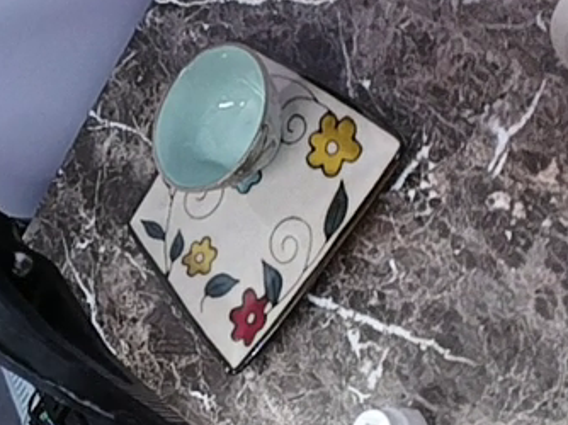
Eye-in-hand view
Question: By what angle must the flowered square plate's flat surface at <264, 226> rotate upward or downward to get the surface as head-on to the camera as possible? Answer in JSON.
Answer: {"turn": "down", "degrees": 19}

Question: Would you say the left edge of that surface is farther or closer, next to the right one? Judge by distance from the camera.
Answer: farther

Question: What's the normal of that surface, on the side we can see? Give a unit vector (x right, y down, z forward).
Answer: (-0.58, -0.27, -0.77)

